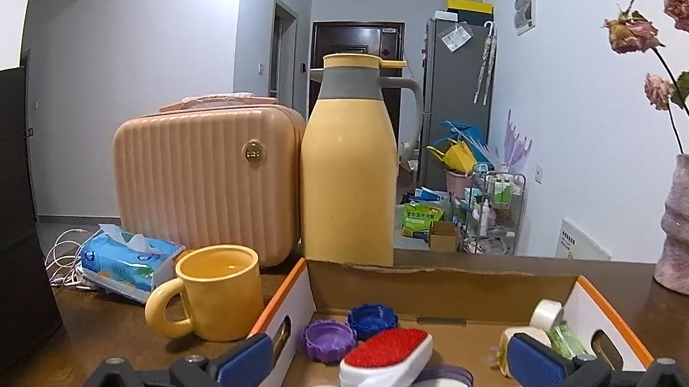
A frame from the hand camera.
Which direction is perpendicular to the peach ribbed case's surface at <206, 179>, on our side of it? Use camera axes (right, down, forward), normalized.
(-0.09, 0.22, -0.97)
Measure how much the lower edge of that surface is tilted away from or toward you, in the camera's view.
12° away from me
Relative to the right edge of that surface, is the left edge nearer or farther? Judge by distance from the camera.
Farther
